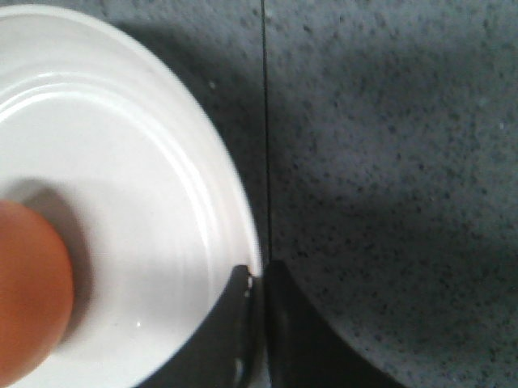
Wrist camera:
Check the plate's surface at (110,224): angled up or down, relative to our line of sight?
Down

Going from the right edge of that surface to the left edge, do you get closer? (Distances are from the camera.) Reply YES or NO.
NO

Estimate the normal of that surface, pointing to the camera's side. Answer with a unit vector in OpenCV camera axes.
(-0.21, 0.08, -0.97)

